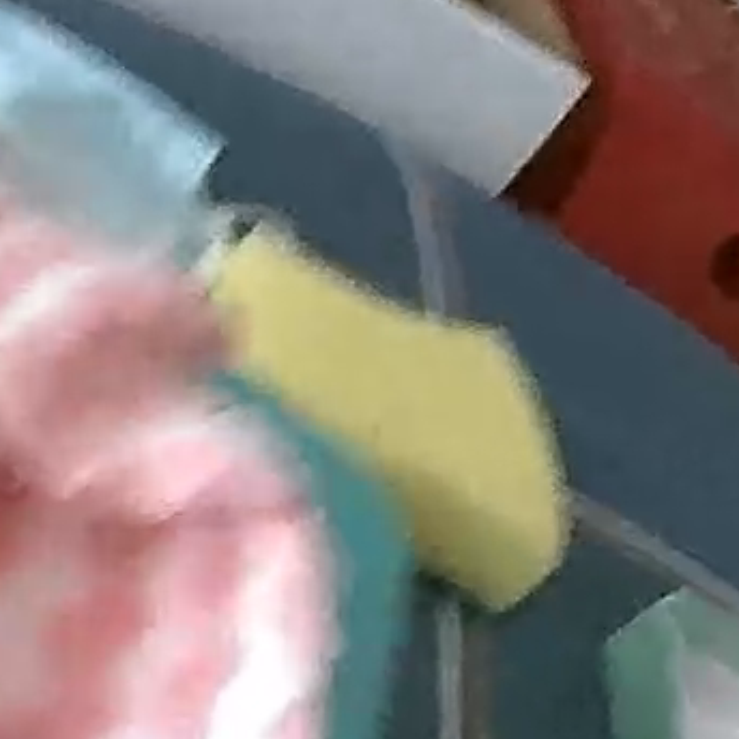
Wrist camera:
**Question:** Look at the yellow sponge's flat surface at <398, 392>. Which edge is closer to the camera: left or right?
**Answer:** the left edge

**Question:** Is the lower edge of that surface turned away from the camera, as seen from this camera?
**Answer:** no

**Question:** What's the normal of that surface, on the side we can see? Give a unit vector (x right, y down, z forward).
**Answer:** x=0.59, y=-0.59, z=-0.55

